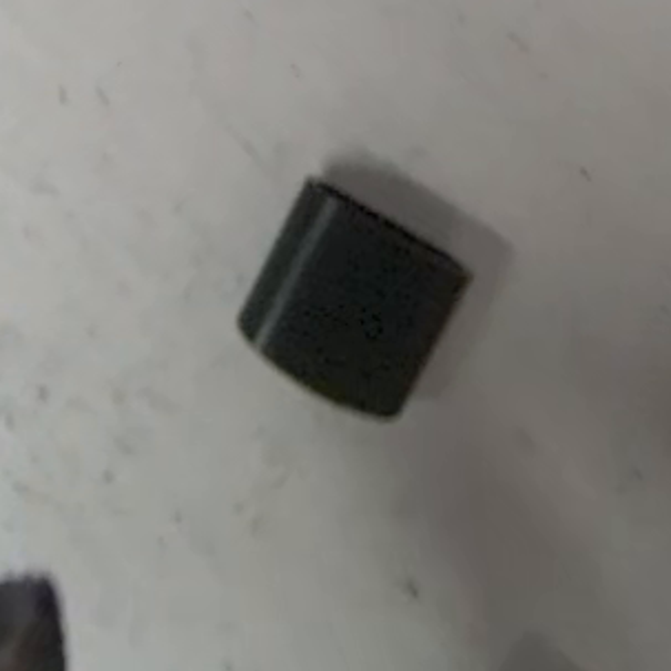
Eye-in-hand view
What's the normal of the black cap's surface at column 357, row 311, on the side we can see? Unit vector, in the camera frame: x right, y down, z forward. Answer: x=0.12, y=0.30, z=-0.95
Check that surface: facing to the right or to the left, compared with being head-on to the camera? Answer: to the right
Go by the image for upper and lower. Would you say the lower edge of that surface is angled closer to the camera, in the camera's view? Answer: no
